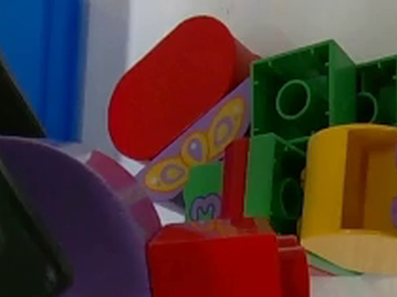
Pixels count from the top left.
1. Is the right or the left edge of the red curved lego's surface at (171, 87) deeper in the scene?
Left.
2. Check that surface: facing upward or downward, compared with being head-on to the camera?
Up.
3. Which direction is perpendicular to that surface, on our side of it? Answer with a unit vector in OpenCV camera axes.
[-0.56, -0.29, -0.78]
